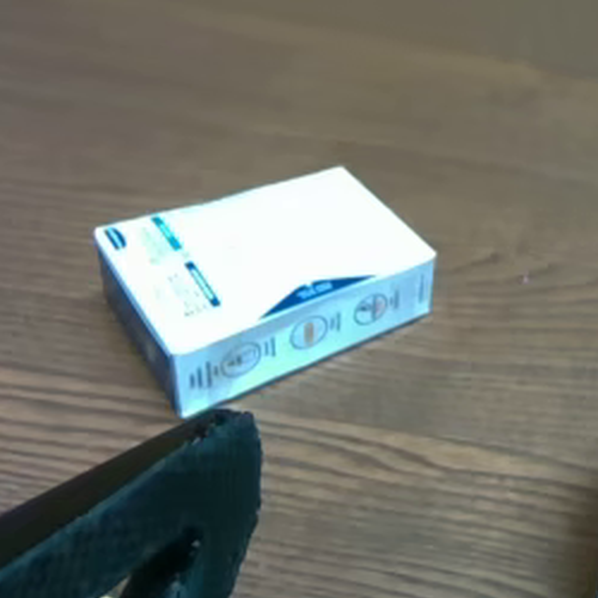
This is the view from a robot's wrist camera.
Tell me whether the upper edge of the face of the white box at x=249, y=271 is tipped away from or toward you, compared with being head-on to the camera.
away
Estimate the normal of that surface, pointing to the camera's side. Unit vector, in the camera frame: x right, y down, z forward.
[-0.02, -0.73, -0.69]
